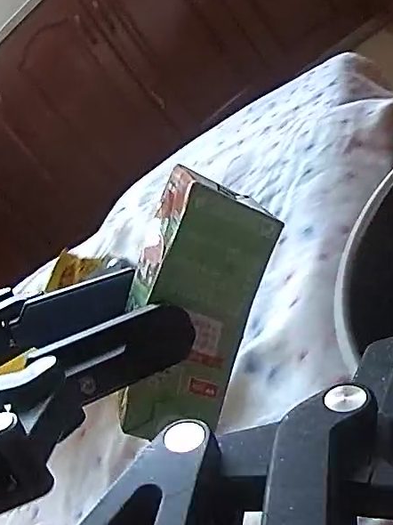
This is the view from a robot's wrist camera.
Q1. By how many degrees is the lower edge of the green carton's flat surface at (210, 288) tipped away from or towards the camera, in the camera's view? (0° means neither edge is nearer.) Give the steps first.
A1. Normal (right, down, forward): (0.21, 0.45, -0.87)
Result: 30 degrees away

